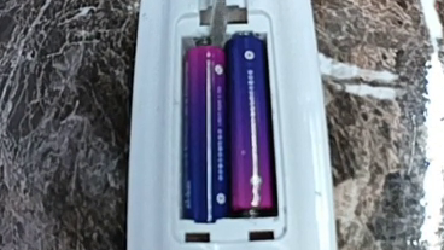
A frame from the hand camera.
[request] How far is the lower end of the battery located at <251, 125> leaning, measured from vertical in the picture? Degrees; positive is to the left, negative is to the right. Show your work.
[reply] Ends: lower <254, 216>; upper <246, 33>
Result: -3
